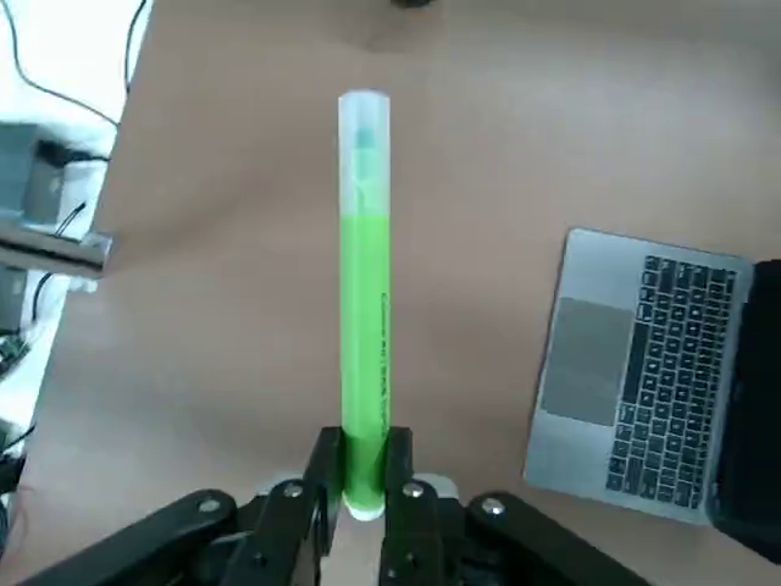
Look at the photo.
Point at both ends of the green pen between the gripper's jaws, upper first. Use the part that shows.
(363, 91) and (368, 519)
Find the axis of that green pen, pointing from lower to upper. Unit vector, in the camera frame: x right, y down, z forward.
(-0.01, -1.00, -0.04)
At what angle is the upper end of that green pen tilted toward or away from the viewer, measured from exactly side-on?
Toward the viewer by 4 degrees.
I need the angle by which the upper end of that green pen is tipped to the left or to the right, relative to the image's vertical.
To the left by 1 degree.
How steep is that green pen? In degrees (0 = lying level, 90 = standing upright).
8 degrees.
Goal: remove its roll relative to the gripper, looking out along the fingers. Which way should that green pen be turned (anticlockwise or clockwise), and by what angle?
0 degrees.
